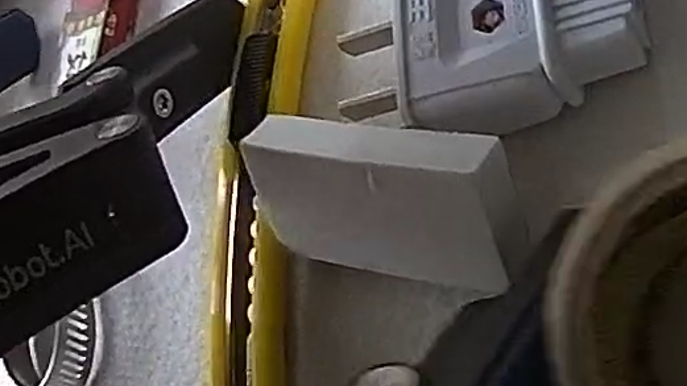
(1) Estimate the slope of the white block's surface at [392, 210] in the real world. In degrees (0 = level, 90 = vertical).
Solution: 50°
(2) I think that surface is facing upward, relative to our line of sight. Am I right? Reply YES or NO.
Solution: NO
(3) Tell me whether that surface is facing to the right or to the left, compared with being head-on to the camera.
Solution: left
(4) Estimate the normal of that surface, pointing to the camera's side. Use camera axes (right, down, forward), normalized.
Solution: x=-0.55, y=0.59, z=-0.60
